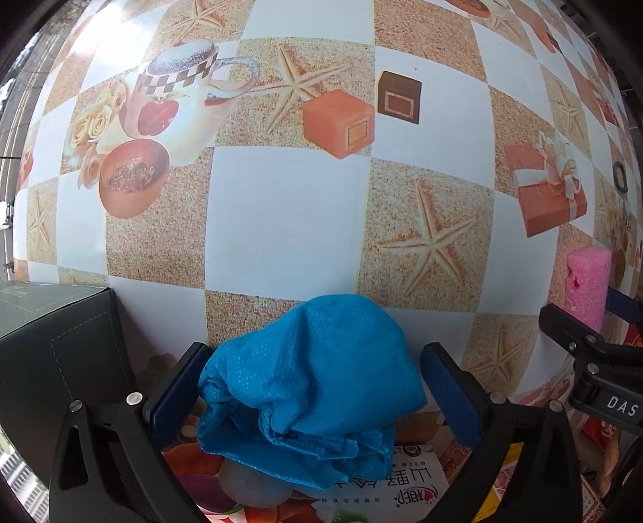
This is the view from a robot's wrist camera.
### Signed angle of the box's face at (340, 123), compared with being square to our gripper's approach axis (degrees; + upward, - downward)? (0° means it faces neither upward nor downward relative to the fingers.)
3

